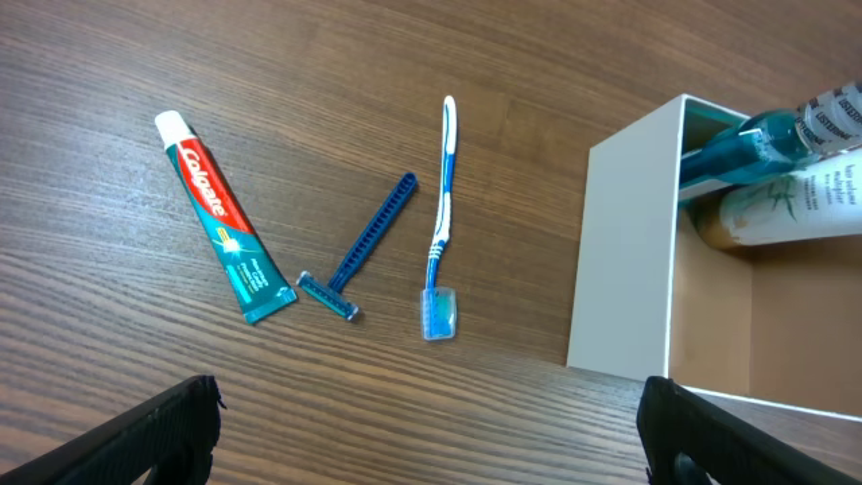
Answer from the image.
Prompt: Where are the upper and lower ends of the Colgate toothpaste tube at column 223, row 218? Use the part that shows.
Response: column 166, row 112 and column 274, row 312

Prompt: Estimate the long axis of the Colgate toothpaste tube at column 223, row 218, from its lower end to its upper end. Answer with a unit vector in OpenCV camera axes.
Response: [-0.46, -0.88, -0.04]

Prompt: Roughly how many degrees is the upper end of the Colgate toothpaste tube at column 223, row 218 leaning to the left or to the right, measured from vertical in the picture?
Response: to the left by 28°

